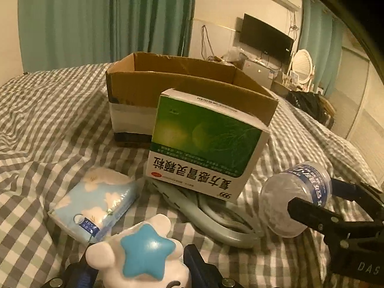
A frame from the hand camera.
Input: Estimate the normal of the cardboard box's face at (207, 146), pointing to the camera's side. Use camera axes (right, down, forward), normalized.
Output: (-0.06, 0.36, -0.93)
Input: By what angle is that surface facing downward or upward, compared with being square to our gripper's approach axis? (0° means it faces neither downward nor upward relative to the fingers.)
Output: Downward by 26 deg
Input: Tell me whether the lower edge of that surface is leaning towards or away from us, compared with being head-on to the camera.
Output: Away from us
